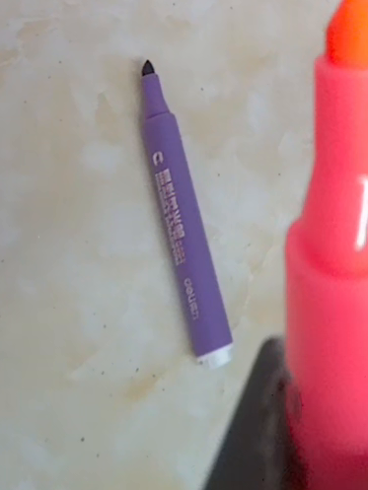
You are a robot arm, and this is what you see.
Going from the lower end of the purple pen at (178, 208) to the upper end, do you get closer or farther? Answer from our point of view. Farther
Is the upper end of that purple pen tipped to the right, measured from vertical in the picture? No
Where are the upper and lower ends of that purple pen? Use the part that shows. (142, 62) and (218, 366)
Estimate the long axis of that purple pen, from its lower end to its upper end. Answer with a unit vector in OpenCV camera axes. x=-0.29, y=-0.95, z=0.11
